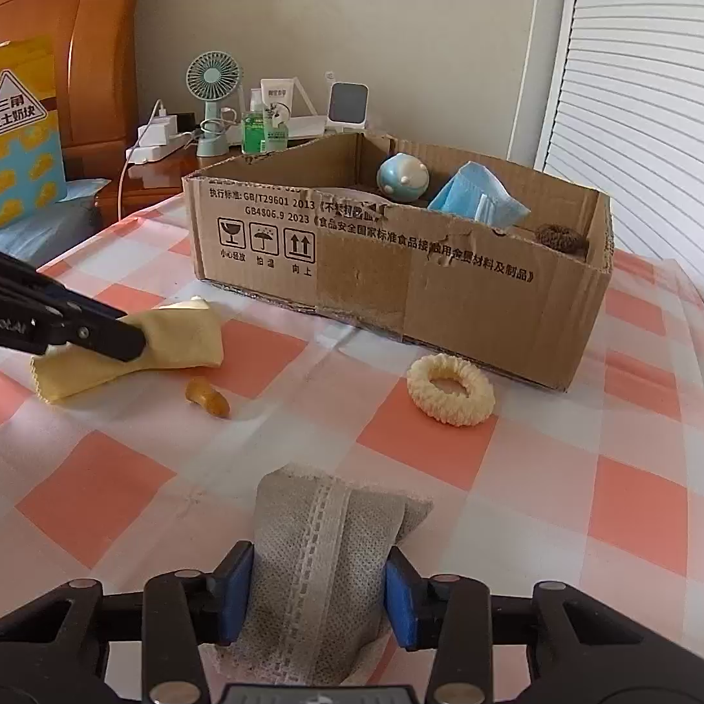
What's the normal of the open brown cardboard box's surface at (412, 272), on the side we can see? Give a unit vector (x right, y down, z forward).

x=-0.44, y=0.51, z=-0.74

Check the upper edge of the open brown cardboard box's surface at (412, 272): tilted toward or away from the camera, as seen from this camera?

Toward the camera

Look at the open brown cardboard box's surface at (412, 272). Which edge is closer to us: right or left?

The right edge

